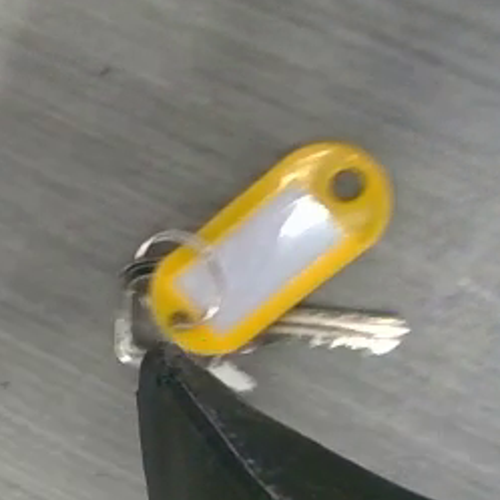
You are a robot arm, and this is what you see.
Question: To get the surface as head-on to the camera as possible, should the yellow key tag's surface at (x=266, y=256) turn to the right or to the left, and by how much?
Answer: turn it 6° to the right

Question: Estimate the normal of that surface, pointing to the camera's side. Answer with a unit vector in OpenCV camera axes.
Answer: [-0.11, 0.18, -0.98]

